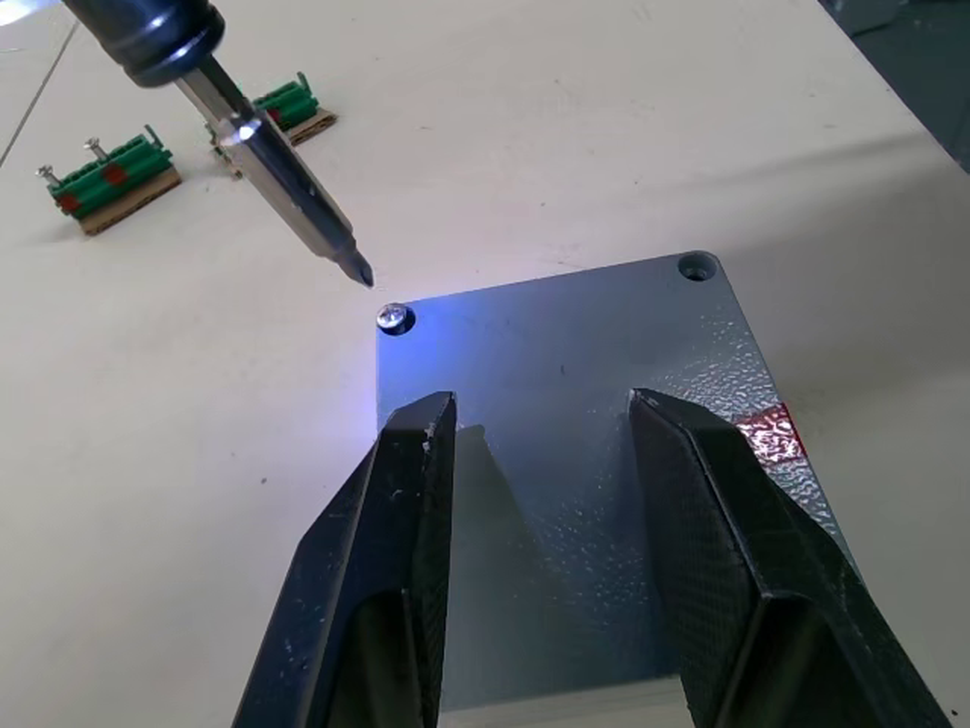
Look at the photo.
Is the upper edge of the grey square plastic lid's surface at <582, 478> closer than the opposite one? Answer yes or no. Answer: No.
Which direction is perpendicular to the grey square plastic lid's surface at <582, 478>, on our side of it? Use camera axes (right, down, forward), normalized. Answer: [-0.16, -0.51, -0.85]
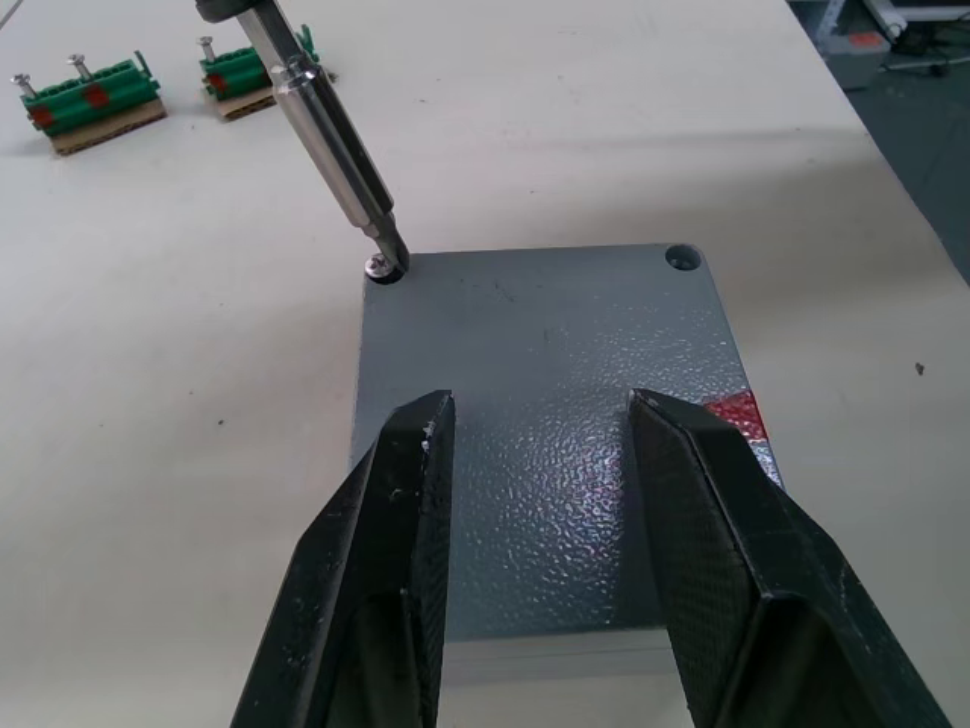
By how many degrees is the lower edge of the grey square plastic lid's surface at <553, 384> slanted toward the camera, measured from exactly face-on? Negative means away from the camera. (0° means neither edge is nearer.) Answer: 28
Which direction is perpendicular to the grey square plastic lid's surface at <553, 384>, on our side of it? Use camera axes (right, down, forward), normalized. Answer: [0.03, -0.49, -0.87]
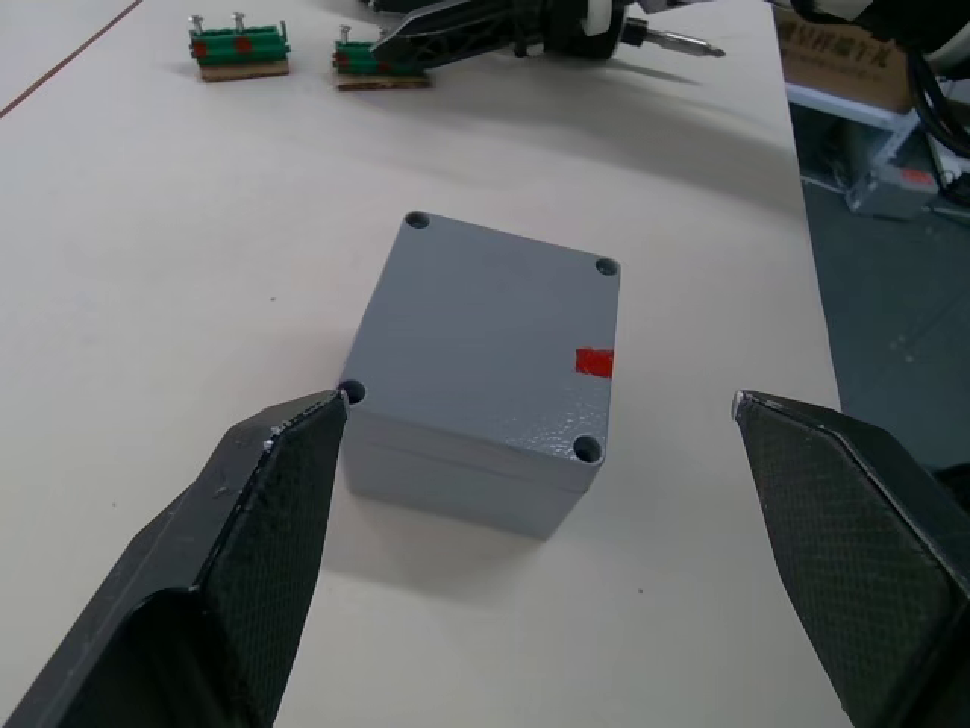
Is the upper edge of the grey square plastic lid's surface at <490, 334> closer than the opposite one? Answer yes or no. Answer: No.
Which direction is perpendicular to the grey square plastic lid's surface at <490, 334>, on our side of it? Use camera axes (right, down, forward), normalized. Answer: [0.17, -0.56, -0.81]
